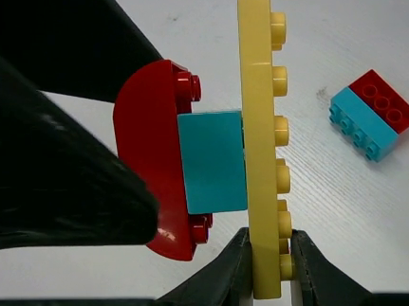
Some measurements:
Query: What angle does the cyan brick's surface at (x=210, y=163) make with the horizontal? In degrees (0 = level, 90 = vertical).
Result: 32°.
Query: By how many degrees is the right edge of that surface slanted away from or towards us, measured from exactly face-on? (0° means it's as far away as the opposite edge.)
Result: Towards us by 7°.
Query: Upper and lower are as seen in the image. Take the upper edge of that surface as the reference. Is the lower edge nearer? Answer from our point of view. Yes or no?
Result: No.
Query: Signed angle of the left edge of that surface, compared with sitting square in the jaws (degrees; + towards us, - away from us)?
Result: 3
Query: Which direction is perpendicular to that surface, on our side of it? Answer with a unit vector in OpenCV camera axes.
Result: (-0.13, 0.13, -0.98)
